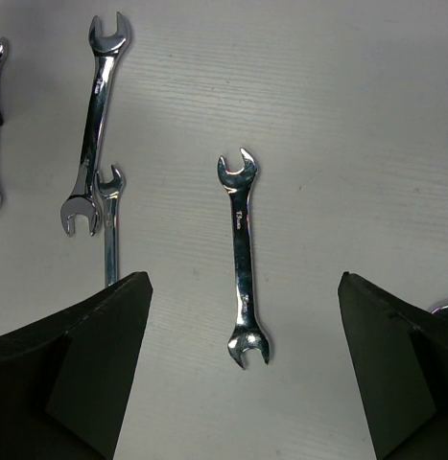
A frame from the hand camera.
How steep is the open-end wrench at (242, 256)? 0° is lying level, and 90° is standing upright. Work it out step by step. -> Ends: upper (236, 149); lower (249, 368)
Axis, lower to upper (right, down, forward): [-0.06, -1.00, -0.07]
Up: [-0.28, 0.08, -0.96]
Result: 0°.
